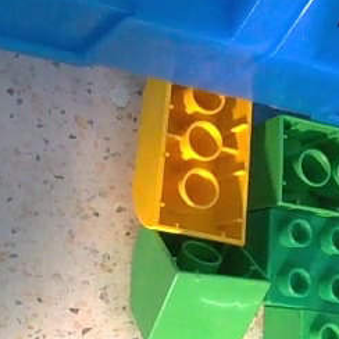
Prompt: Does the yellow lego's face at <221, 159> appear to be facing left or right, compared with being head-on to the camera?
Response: right

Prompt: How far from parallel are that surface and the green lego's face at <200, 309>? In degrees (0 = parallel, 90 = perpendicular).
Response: 41 degrees

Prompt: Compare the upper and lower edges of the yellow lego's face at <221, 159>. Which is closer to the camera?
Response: lower

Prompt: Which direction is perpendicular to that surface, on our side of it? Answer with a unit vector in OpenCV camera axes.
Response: (0.38, -0.25, -0.89)

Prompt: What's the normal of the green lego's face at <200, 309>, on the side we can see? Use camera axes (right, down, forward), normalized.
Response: (0.29, 0.44, -0.85)

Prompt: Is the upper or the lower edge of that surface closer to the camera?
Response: upper

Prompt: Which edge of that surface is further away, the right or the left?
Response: right

